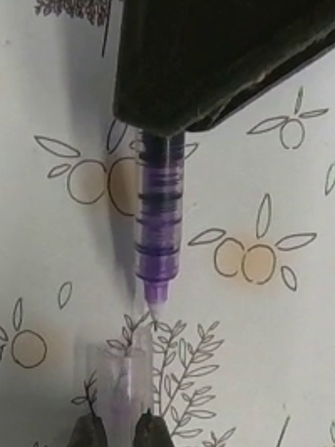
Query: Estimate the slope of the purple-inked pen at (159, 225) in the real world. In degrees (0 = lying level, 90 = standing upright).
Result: 18°
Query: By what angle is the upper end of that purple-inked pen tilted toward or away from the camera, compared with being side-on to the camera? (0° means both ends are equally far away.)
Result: Toward by 18°
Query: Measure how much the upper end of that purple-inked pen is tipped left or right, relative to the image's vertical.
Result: Right by 4°
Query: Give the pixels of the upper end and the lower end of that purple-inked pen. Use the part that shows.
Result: (165, 132) and (153, 313)
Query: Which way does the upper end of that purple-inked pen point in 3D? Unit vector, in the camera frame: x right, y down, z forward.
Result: (0.07, -0.95, -0.31)
